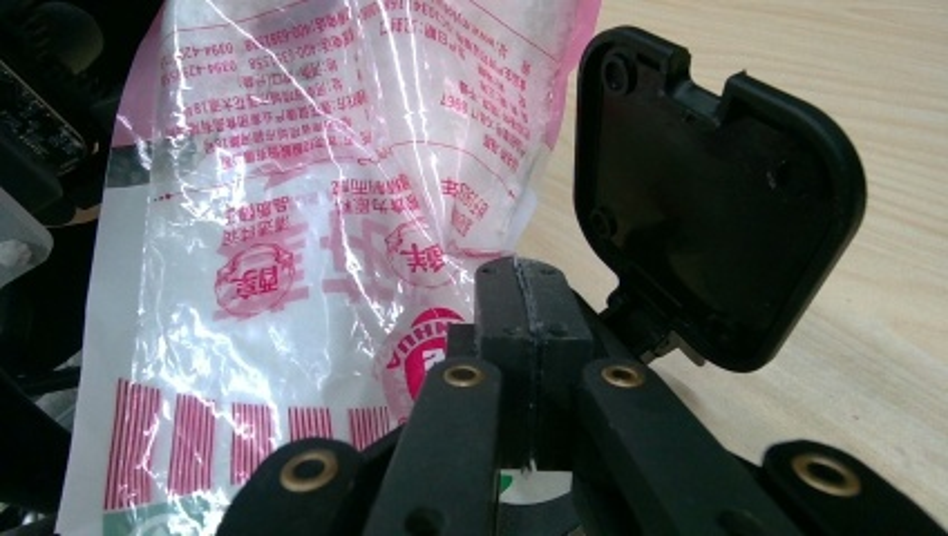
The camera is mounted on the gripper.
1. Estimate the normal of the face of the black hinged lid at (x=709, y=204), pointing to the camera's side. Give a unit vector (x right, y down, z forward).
x=-0.88, y=0.43, z=-0.20
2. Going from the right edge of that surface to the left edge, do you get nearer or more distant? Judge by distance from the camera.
More distant.
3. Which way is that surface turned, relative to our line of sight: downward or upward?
Down.
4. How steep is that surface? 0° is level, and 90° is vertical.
77 degrees.
